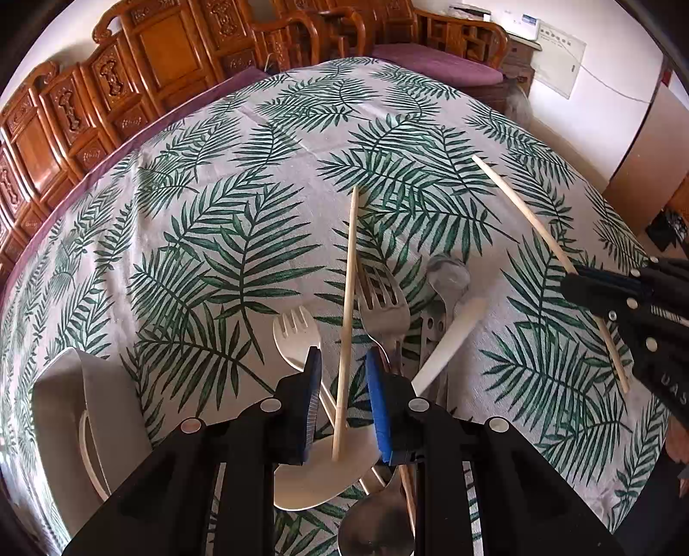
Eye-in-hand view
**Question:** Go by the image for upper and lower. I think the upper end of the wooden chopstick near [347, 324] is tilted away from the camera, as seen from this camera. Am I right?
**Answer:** Yes

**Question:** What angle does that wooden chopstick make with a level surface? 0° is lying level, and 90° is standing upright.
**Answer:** 6 degrees

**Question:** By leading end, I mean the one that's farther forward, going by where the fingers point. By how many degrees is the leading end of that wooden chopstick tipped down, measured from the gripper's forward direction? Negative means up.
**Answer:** -43

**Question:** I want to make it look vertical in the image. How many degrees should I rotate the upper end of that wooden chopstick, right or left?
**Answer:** Turn it left by 4 degrees

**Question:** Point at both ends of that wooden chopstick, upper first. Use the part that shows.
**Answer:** [355, 186] and [337, 461]

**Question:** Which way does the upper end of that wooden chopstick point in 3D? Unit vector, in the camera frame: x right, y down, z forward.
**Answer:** (0.06, -0.82, 0.57)

